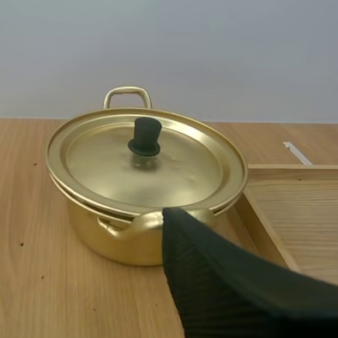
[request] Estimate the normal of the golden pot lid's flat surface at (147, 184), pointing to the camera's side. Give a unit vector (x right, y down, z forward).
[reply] [0.16, -0.82, -0.55]
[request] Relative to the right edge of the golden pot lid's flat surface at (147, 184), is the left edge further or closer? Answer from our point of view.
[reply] Closer
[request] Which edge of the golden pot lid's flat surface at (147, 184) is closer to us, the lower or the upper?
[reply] The lower edge
